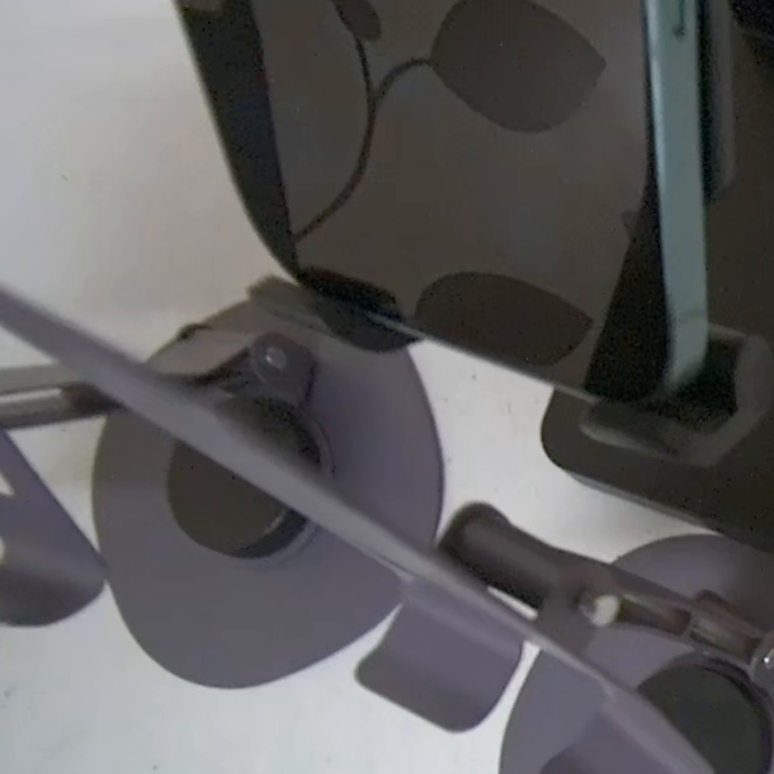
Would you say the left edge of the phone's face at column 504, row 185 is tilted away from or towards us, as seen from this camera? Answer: away from us
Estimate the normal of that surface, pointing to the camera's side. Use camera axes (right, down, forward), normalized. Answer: (-0.68, 0.20, -0.70)
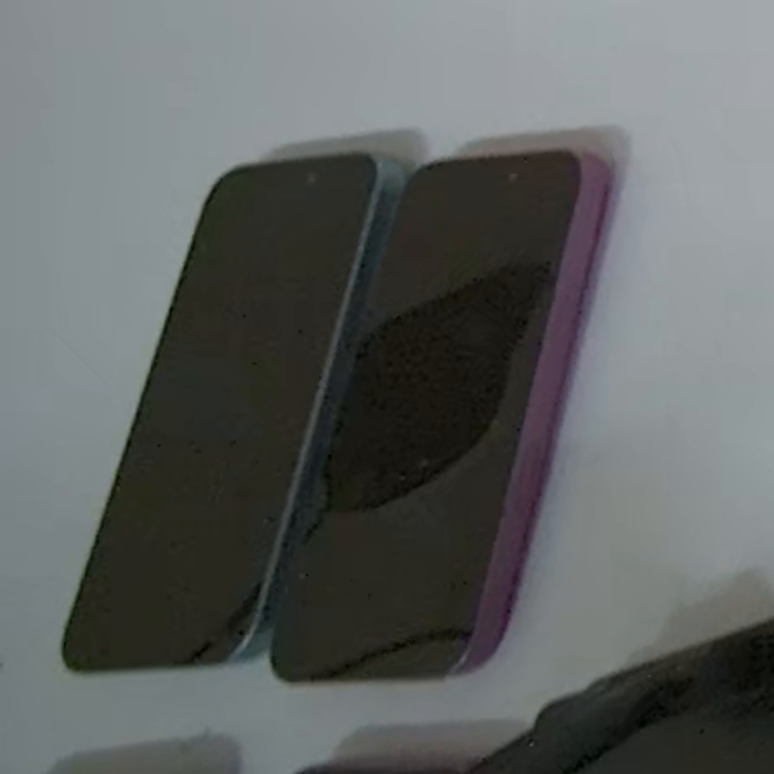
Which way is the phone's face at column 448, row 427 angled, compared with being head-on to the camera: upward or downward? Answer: upward
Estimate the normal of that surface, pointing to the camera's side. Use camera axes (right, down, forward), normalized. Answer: (-0.81, -0.14, -0.57)
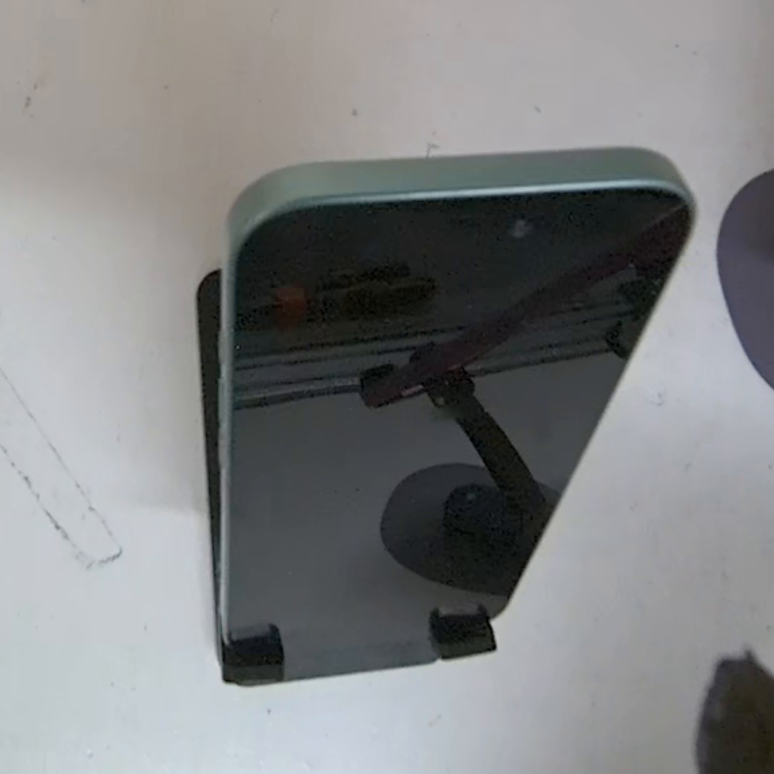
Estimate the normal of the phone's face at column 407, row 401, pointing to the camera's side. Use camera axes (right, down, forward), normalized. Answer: (0.16, 0.80, -0.58)
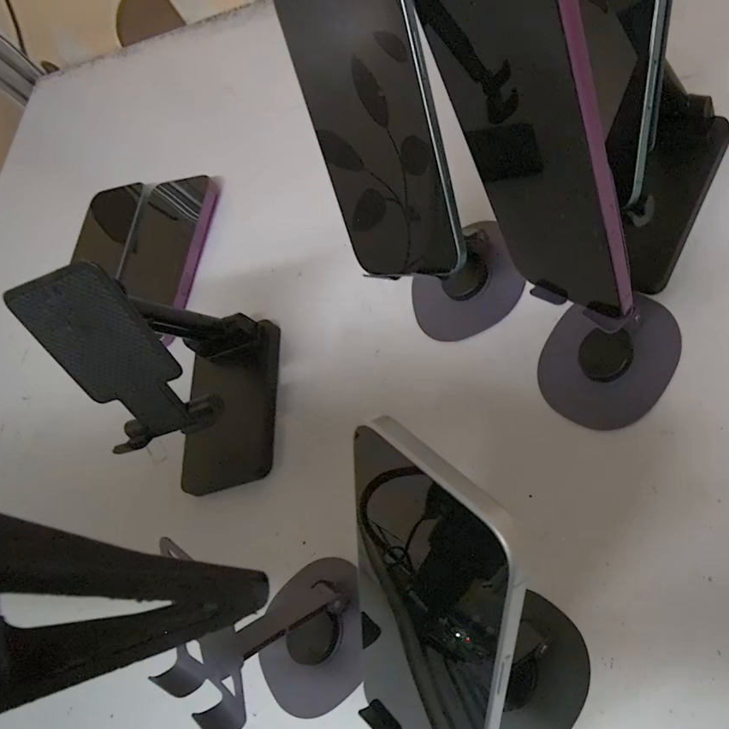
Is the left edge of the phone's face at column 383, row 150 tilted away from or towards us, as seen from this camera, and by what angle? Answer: 35 degrees away from us
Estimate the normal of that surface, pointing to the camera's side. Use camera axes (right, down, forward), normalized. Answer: (-0.58, 0.44, -0.68)
